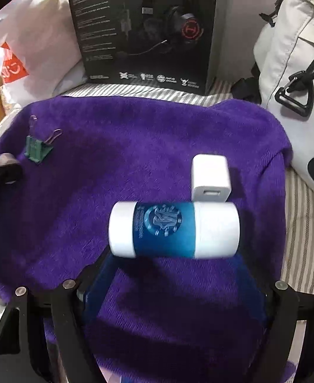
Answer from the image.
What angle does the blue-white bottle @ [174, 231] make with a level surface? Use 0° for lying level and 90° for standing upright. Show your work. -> Ends: right [239, 227]; left [108, 231]
Axis, left to right (right, down, forward): [1.00, -0.04, -0.09]
Up: [-0.10, -0.48, -0.87]
Result: 0°.
